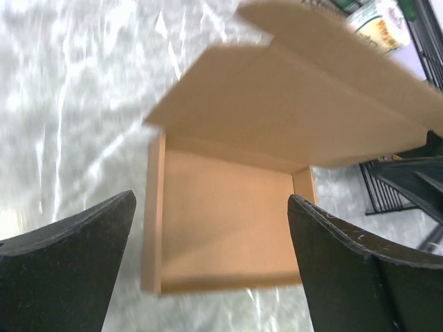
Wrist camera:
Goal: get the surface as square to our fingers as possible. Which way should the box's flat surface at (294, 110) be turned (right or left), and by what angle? turn it 1 degree left
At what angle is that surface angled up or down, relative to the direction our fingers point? 23 degrees down
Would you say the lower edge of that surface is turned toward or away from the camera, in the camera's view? away
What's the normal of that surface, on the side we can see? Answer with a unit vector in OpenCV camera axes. x=0.00, y=0.95, z=-0.30
